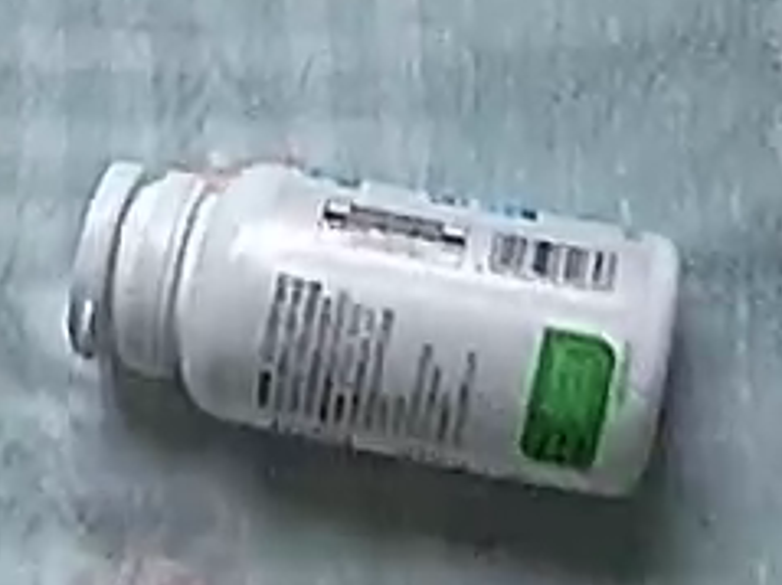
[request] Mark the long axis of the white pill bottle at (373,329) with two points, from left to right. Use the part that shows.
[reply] (75,264) and (673,382)
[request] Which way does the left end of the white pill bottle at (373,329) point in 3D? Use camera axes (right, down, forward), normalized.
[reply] x=-0.97, y=-0.19, z=0.15
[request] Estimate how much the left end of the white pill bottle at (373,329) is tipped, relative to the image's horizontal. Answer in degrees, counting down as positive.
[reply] -11
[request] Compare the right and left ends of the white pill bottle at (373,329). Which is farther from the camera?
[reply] the left end
